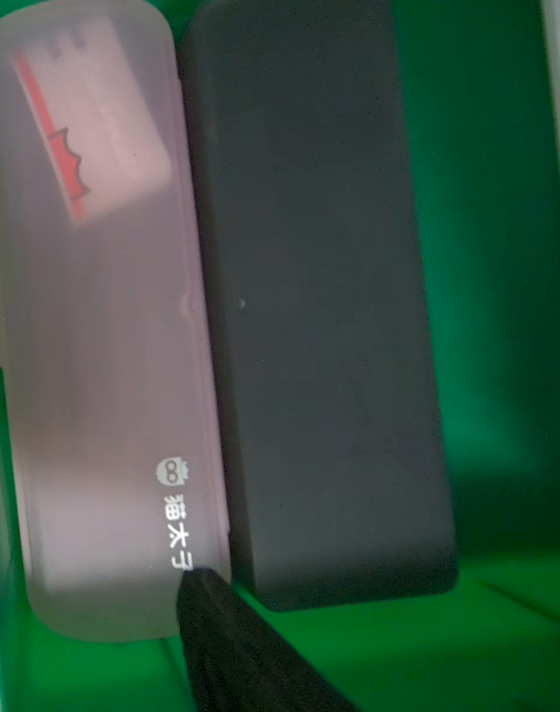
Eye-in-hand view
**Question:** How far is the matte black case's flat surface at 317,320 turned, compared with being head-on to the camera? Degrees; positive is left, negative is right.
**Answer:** -33

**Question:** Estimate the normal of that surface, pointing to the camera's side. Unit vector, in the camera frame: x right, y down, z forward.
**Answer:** [0.49, -0.01, -0.87]

